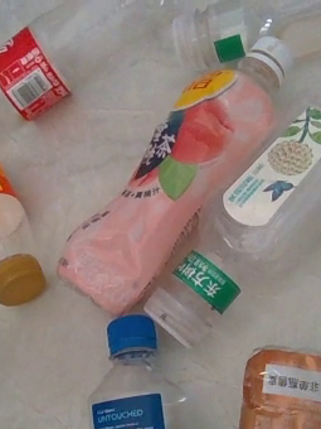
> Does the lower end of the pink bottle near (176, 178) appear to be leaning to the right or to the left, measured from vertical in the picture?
Left
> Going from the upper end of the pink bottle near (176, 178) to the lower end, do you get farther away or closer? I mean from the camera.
Closer
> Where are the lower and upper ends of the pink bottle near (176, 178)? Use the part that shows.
(84, 295) and (282, 43)
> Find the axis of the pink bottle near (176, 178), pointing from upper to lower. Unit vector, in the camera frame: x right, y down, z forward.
[-0.61, 0.77, -0.20]
